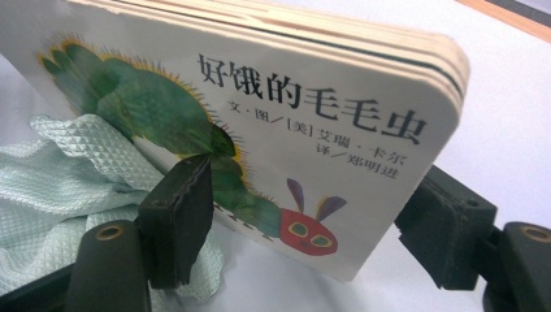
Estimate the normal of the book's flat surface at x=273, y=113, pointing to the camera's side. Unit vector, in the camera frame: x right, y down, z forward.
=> (-0.45, 0.70, -0.55)
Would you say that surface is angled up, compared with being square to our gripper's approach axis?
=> No.
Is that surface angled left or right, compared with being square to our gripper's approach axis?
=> Left.
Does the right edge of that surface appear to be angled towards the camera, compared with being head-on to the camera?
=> Yes.
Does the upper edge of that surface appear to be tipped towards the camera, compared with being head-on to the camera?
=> Yes.
